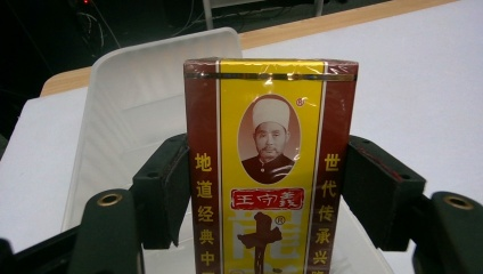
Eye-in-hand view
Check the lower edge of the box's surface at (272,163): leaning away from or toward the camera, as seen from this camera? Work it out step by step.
Normal (right, down, forward): [0.00, 0.20, -0.98]
Result: away
